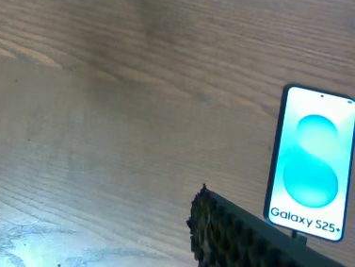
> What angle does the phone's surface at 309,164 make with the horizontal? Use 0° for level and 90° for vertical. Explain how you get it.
Normal (right, down, forward): x=0.24, y=-0.08, z=-0.97
Up: x=0.29, y=-0.09, z=-0.95
Result: 3°
